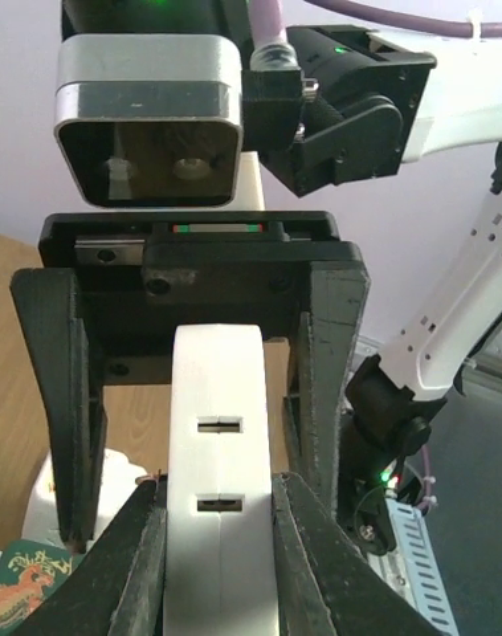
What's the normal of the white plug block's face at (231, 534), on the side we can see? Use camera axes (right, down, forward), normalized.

x=0.10, y=-0.49, z=-0.86

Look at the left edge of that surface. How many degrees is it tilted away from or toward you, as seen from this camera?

4° toward me.

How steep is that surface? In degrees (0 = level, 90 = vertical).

32°.

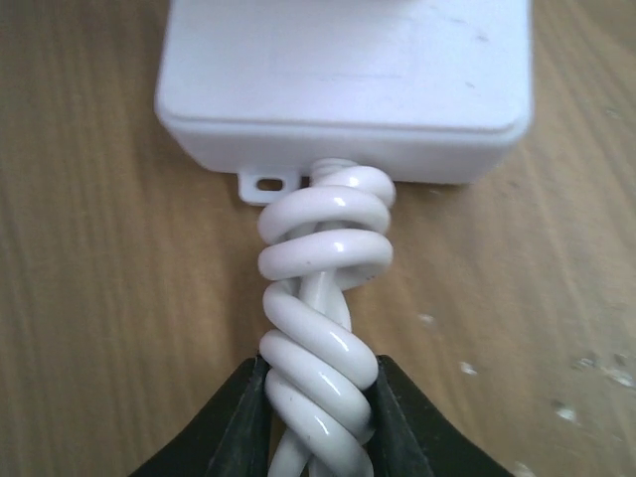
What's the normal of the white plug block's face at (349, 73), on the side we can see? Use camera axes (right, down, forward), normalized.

x=-0.04, y=-0.14, z=-0.99

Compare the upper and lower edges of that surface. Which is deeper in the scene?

The upper edge.

